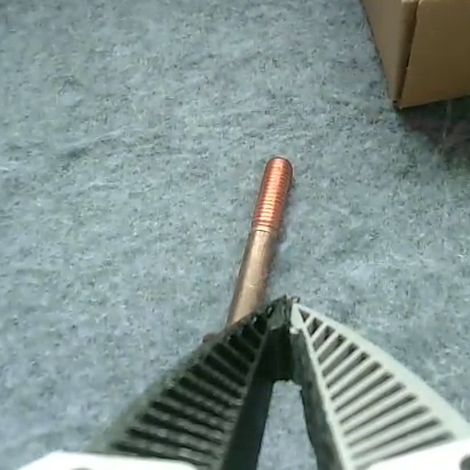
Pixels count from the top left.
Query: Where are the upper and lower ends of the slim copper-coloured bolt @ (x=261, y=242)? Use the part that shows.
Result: (x=283, y=158) and (x=239, y=328)
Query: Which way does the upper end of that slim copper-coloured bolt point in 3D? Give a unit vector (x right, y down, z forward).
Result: [0.25, -0.88, 0.40]
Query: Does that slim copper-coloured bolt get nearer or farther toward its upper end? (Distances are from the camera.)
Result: Farther.
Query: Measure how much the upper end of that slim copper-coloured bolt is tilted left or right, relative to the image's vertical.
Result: Right by 14°.
